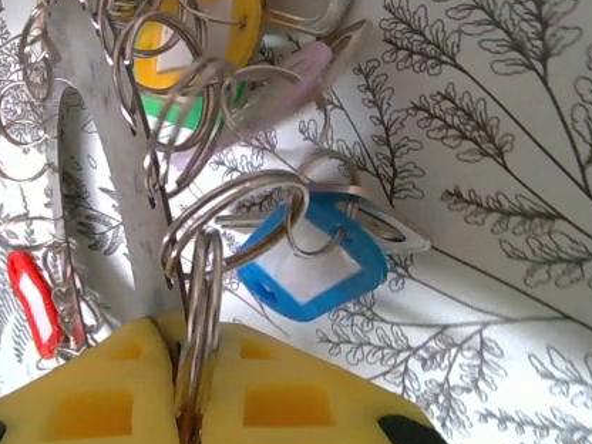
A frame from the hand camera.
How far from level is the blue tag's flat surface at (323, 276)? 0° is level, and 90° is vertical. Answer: 1 deg
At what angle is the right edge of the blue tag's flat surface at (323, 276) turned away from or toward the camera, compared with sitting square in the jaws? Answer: 47 deg toward
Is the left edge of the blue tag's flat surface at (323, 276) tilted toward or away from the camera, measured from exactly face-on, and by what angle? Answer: 36 deg away
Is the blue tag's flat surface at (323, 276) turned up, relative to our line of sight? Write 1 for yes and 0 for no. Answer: 0
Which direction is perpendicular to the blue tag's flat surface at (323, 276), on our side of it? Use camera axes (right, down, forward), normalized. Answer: x=-0.58, y=0.30, z=-0.75
